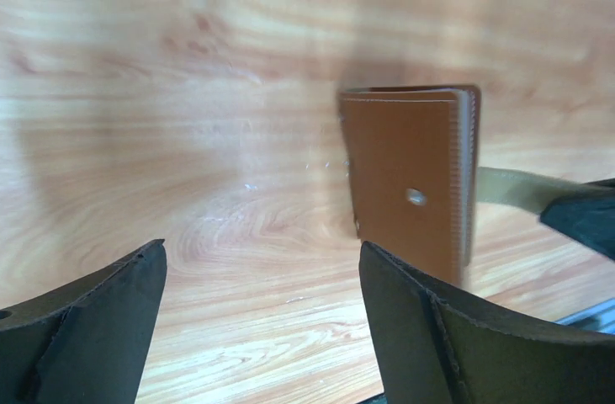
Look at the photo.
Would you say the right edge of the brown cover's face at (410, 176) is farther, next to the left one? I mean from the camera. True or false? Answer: False
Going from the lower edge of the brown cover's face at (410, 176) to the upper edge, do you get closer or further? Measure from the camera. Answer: Closer
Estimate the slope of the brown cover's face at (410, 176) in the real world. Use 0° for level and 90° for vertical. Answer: 88 degrees
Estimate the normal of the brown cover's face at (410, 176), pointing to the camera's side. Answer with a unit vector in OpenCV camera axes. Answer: [-0.81, 0.34, -0.48]
